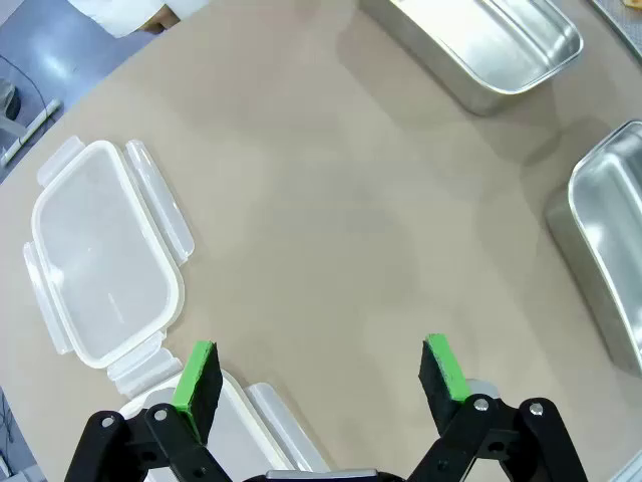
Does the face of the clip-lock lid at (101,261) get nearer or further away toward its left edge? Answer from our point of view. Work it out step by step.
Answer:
Normal (right, down, forward): x=-0.12, y=-0.13, z=-0.98
Result: Further away
